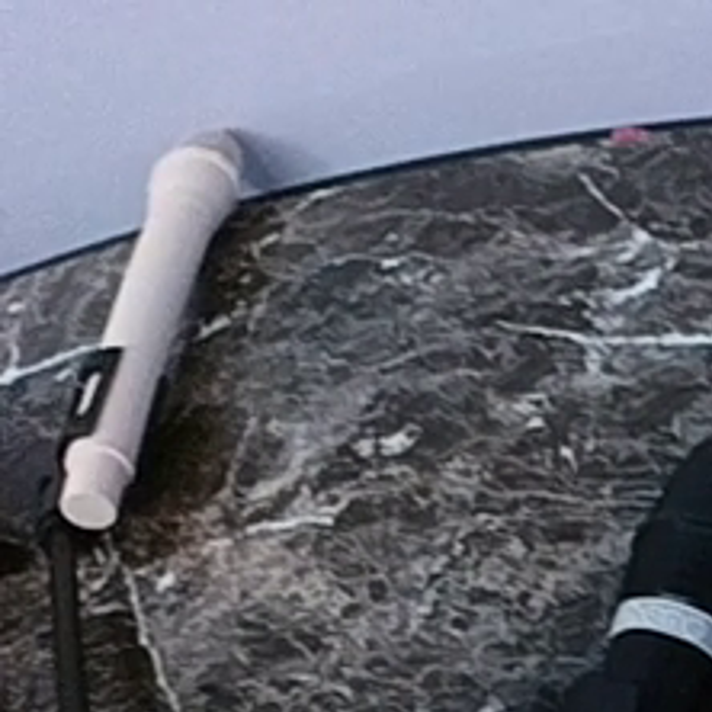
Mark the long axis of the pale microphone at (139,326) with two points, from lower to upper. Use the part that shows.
(81,528) and (216,129)
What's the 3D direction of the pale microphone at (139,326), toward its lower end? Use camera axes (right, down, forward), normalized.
(-0.10, 0.70, -0.71)
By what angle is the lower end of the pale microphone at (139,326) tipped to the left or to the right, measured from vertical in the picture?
left by 19°
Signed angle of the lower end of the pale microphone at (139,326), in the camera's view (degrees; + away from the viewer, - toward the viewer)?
-46
